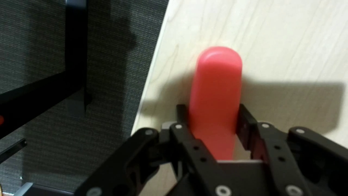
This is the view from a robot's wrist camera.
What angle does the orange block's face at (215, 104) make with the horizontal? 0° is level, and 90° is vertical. 5°
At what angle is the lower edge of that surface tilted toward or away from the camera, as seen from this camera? away by 15°
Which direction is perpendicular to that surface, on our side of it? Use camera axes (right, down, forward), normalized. (0.04, 0.22, -0.97)
